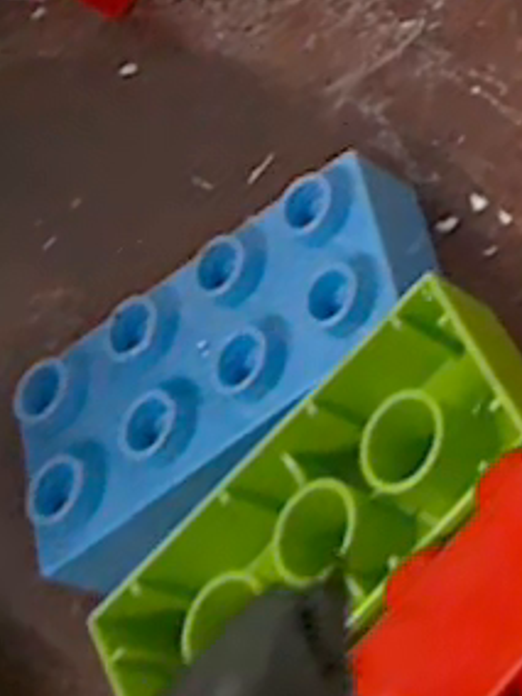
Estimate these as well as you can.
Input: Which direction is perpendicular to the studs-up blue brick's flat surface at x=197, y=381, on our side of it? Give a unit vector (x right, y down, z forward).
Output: [-0.59, -0.28, -0.76]
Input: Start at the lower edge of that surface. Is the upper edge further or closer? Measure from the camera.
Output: further
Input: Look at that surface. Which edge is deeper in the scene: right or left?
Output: left
